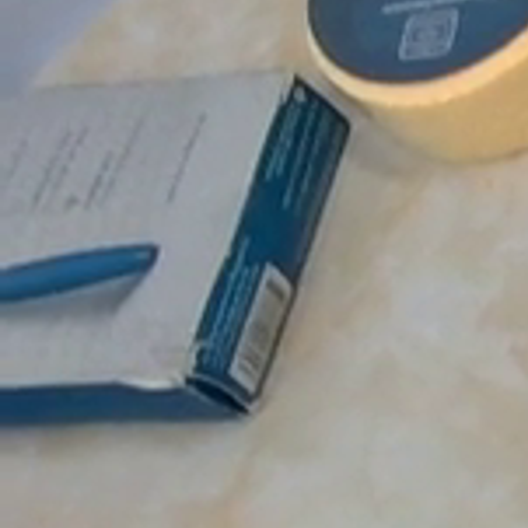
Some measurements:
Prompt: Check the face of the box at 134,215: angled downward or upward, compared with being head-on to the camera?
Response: Upward.

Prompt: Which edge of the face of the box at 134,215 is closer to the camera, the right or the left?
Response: The right edge.

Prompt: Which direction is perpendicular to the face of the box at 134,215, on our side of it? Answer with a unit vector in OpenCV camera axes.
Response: (-0.57, -0.44, -0.69)

